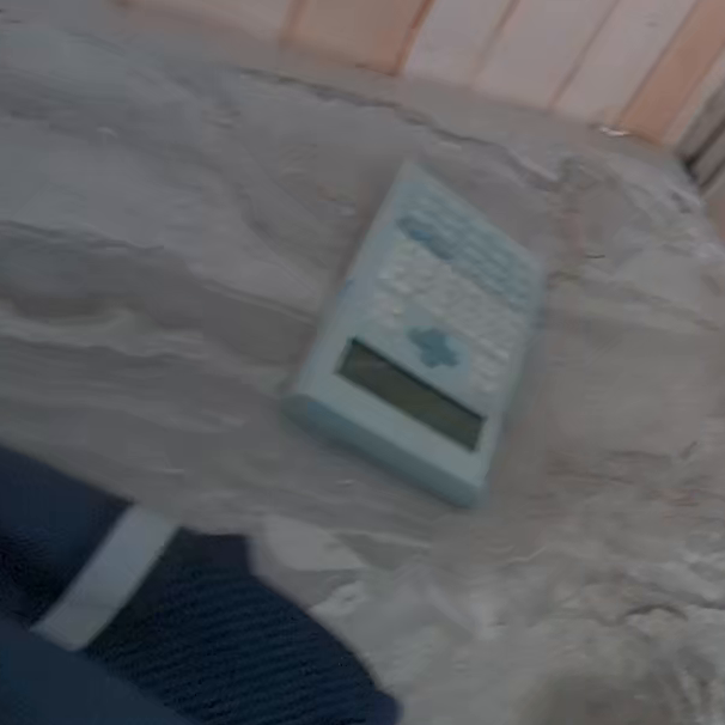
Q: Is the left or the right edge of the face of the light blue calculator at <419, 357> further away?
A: Right
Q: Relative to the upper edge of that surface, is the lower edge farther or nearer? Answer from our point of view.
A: Nearer
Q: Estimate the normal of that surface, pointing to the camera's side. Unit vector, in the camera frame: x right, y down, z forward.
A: [0.40, -0.56, -0.72]
